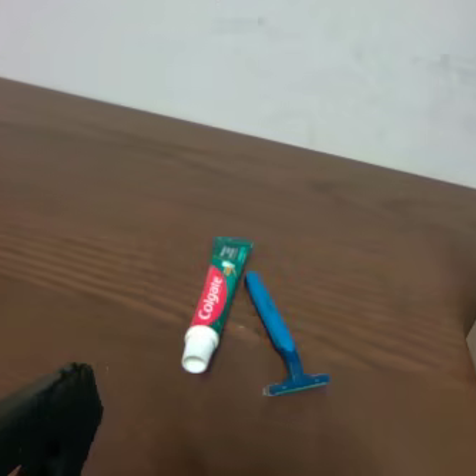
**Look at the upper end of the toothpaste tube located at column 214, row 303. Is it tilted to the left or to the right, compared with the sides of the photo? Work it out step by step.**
Ends: upper column 236, row 238; lower column 192, row 372
Result: Right.

